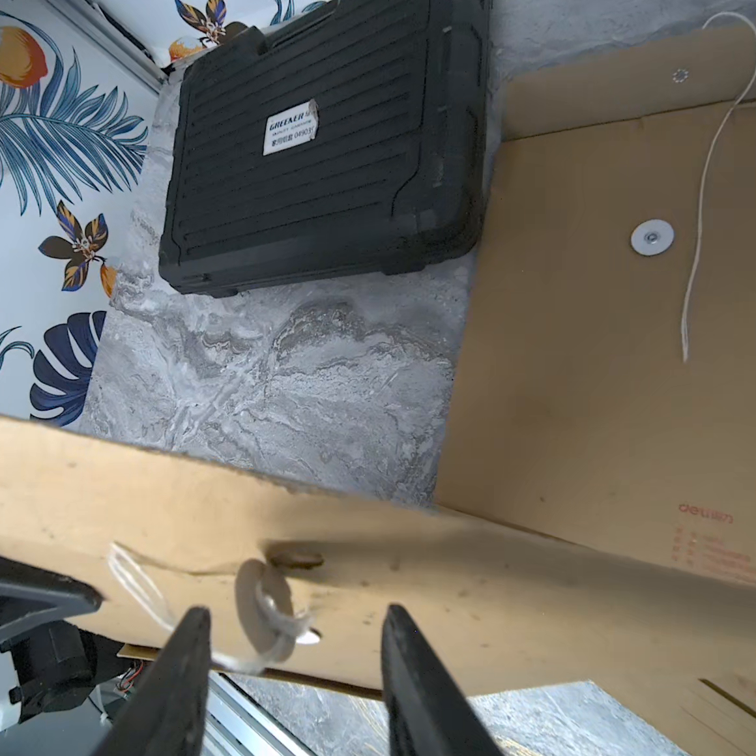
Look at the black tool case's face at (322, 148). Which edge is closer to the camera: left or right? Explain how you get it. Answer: Normal (right, down, forward): [-0.41, -0.16, -0.90]
Result: the right edge
